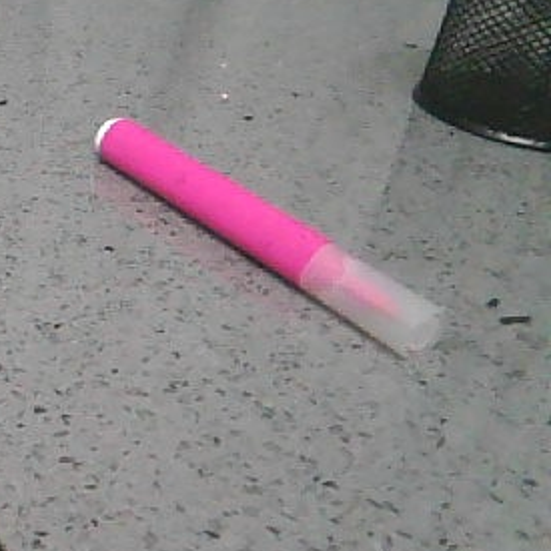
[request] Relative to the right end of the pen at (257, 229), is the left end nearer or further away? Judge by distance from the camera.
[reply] Further away.
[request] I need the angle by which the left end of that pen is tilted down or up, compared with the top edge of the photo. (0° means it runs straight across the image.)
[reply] Up by 32°.
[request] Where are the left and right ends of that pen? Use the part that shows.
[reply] (99, 129) and (434, 339)
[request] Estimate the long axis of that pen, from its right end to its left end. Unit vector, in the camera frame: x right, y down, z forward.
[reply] (-0.70, -0.50, 0.50)
